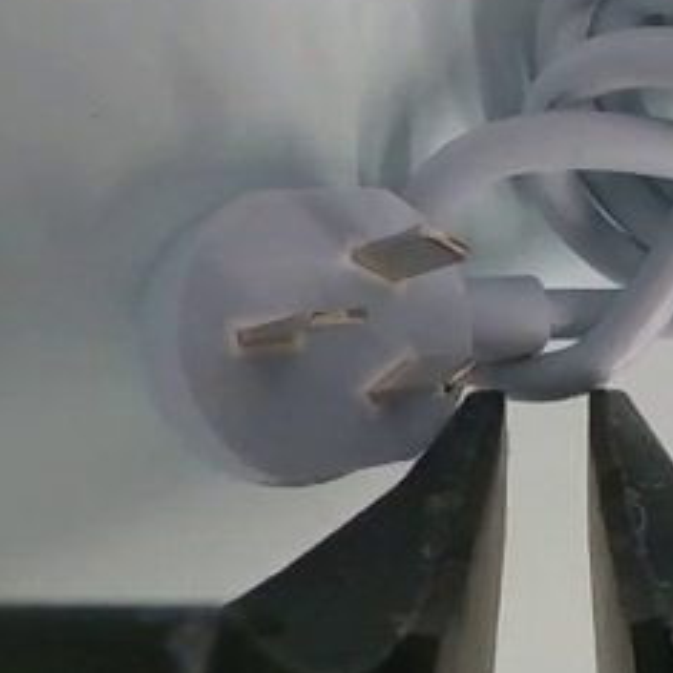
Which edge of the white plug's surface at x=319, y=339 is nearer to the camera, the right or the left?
the left edge
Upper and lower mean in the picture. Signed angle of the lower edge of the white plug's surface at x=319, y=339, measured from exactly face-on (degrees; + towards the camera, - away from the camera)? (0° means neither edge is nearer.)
-3
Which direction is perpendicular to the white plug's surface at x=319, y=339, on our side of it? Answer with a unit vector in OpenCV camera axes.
[0.21, 0.04, -0.98]
